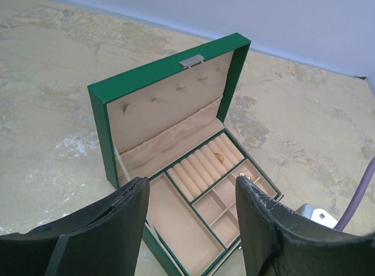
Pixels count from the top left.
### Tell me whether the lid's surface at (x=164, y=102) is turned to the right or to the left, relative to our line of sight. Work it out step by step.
Normal (right, down, forward): [0.68, 0.61, -0.41]
Result: Right

